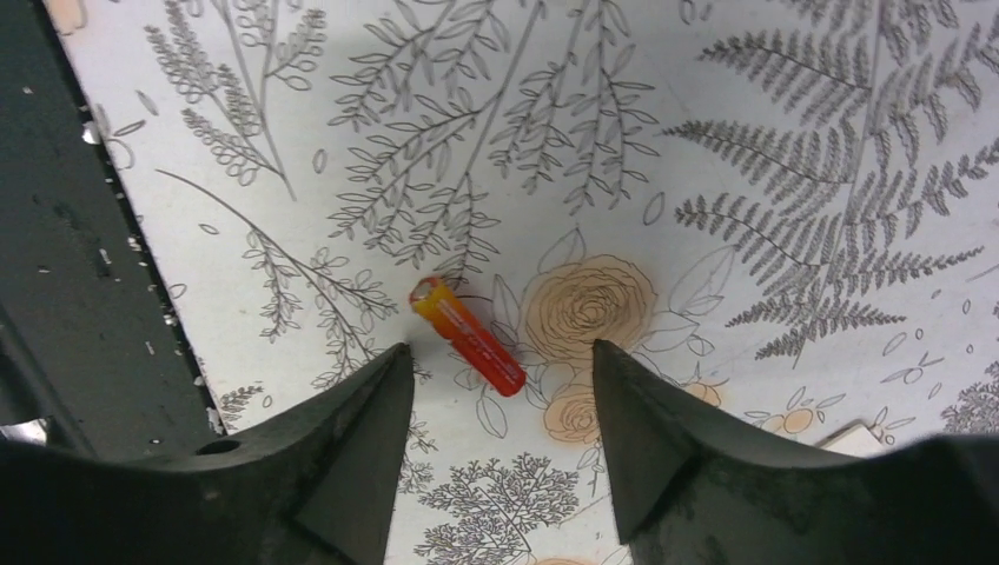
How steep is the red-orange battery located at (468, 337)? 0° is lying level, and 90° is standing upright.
4°

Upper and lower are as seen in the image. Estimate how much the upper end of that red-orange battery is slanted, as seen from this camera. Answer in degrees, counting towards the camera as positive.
26

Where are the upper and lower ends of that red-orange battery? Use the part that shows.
(417, 284) and (518, 390)

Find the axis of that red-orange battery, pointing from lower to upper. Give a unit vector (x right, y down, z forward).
(-0.60, -0.70, -0.40)

